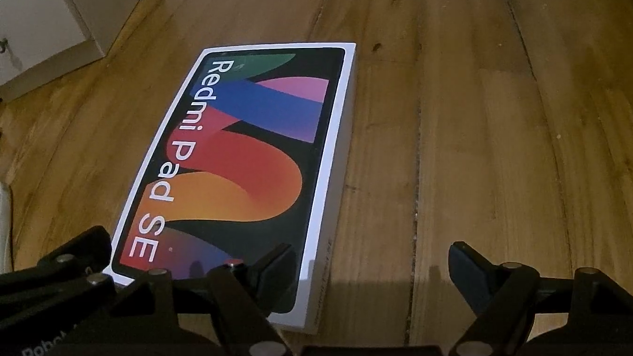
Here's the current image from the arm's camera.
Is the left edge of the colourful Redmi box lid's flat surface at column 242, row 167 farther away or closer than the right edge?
Farther away.
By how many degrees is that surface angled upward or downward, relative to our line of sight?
34 degrees upward.
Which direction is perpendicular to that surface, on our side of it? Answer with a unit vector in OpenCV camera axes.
x=-0.16, y=-0.50, z=-0.85
